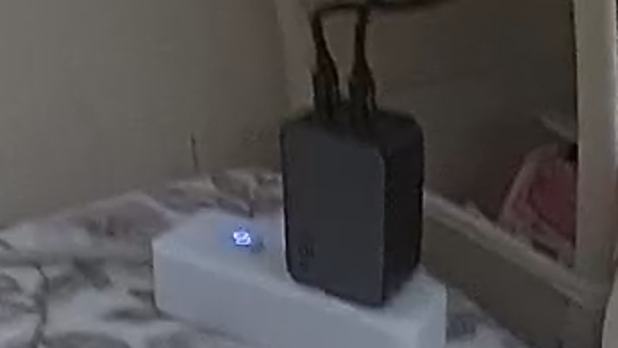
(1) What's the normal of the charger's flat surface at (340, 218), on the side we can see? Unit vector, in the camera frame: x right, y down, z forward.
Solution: x=-0.39, y=0.38, z=-0.84
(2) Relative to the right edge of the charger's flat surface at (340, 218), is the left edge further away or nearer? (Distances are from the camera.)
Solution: Further away
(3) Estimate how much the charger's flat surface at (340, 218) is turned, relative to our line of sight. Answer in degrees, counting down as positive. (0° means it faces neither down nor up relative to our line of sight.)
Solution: 26
